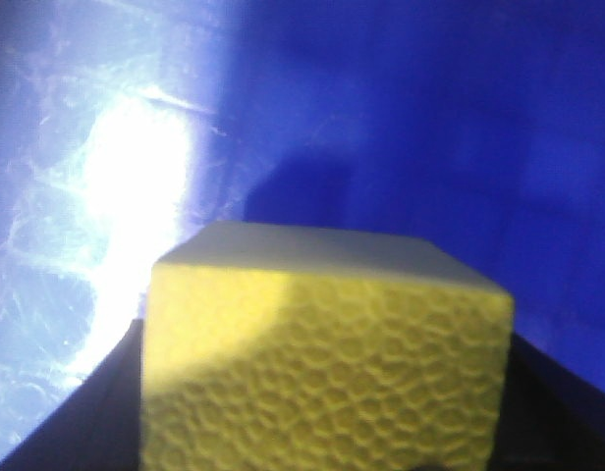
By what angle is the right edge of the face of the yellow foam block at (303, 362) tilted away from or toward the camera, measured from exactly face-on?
3° away

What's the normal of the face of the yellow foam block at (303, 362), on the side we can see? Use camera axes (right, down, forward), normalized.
x=0.04, y=0.04, z=-1.00

